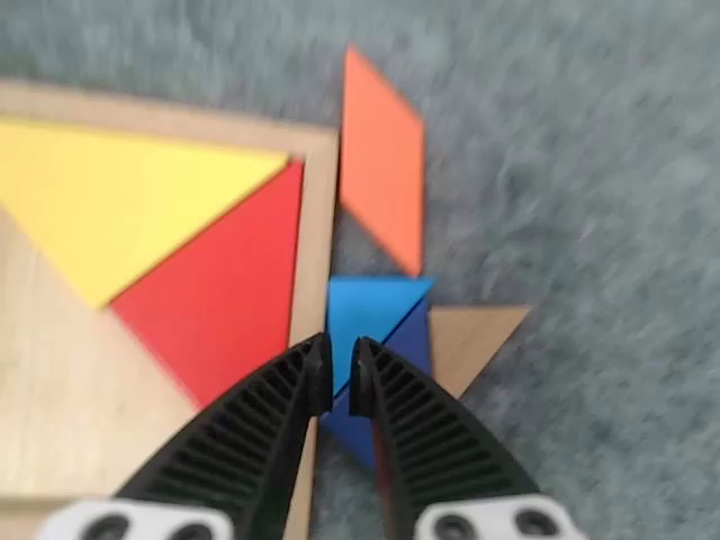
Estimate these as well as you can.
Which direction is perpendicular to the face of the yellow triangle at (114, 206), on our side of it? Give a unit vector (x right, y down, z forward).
(0.14, -0.16, -0.98)
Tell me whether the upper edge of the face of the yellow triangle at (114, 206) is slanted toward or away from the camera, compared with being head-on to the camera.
Away from the camera
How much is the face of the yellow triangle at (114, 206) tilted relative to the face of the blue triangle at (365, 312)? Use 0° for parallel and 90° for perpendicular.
6 degrees
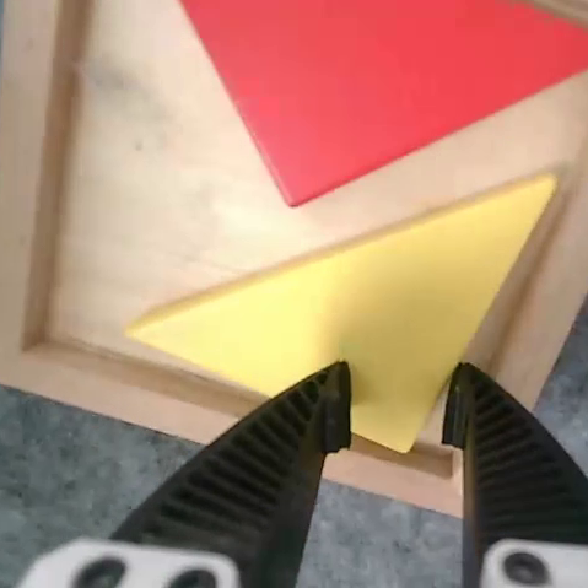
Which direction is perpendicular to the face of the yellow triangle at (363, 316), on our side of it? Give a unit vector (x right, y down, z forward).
(-0.19, 0.33, -0.92)
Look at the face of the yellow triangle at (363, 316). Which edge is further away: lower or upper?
The lower edge
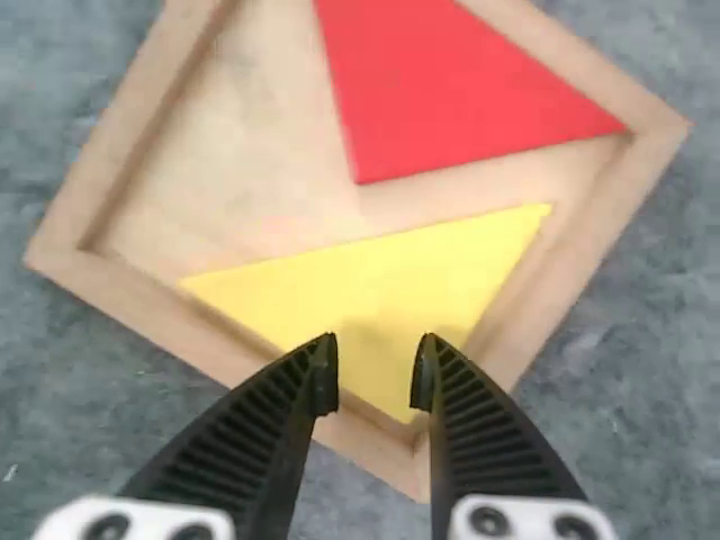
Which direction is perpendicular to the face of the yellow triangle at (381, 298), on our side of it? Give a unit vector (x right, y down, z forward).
(-0.03, 0.08, -1.00)
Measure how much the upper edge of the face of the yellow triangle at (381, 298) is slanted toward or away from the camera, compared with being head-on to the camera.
8 degrees toward the camera
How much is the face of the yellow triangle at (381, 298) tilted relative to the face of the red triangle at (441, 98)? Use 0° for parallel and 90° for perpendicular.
2 degrees
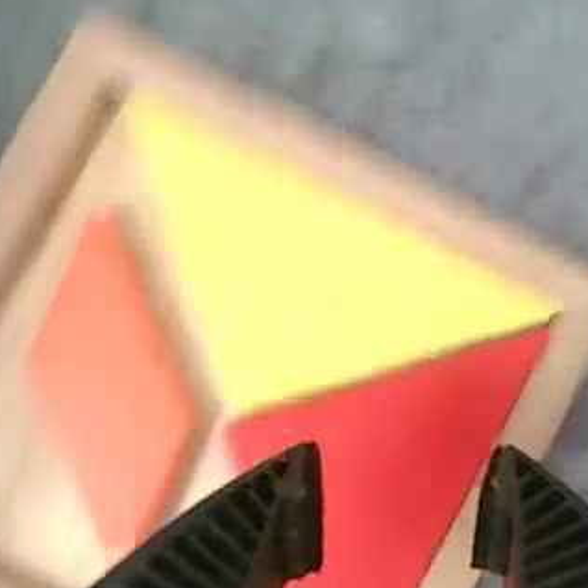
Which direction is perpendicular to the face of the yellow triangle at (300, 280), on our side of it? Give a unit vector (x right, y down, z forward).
(-0.09, -0.09, -0.99)
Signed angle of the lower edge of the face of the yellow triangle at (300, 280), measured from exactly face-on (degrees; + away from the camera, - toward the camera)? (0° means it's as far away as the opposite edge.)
-6
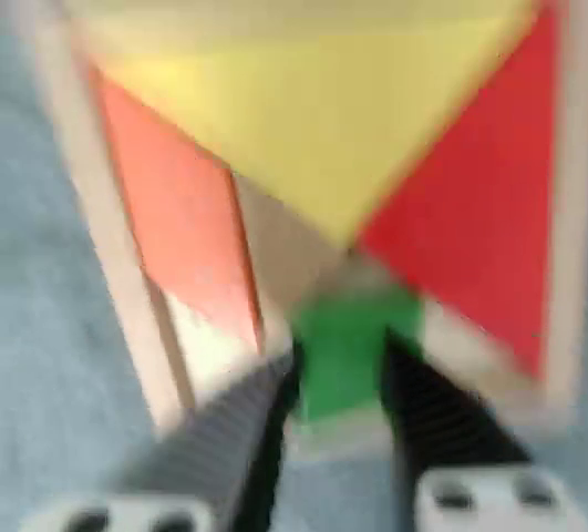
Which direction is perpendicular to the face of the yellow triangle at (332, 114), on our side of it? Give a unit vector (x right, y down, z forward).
(-0.10, 0.45, -0.89)
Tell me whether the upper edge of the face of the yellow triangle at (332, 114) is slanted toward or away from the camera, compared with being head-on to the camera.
Toward the camera
